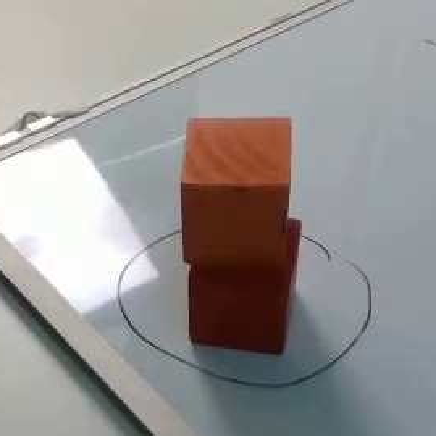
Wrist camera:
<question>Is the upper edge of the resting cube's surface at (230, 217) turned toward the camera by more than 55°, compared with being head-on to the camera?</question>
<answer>Nope.</answer>
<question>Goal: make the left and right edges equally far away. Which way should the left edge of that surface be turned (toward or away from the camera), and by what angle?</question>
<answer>Turn it toward the camera by 3°.</answer>
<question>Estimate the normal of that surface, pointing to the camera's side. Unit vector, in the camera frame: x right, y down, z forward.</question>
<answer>x=-0.05, y=0.60, z=-0.80</answer>
